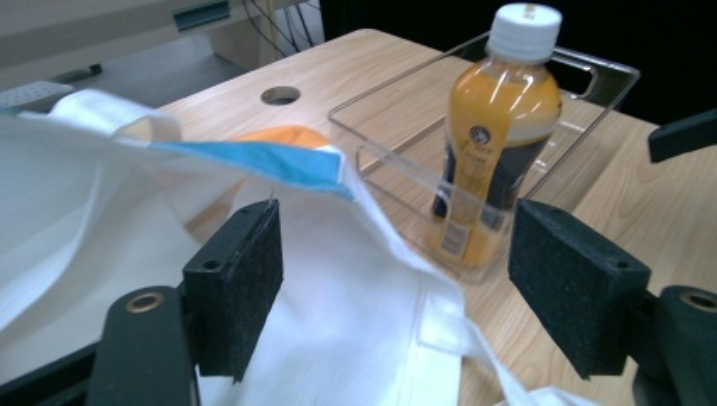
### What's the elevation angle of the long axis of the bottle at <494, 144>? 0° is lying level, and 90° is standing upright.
80 degrees.

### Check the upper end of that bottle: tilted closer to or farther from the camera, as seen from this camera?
Closer.

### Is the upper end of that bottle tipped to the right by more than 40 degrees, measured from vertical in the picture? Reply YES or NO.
NO

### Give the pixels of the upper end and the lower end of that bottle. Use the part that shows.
<531, 4> and <461, 264>

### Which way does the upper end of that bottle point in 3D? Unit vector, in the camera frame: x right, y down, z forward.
x=0.04, y=-0.82, z=-0.57

